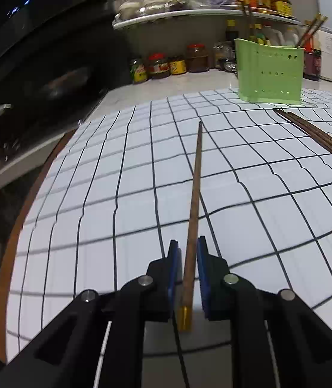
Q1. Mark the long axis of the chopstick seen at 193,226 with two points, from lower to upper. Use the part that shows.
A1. 183,331 and 200,121

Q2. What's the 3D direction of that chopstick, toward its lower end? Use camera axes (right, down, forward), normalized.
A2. (-0.16, 0.70, -0.70)

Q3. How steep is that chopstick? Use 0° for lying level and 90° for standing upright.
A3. 2 deg

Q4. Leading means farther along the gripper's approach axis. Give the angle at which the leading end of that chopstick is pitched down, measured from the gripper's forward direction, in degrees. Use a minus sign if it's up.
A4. -31

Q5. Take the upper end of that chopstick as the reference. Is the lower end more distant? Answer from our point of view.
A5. no

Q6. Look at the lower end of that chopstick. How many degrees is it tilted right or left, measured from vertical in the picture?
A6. 5 deg left

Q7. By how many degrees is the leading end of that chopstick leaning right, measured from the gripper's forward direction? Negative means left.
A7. 6

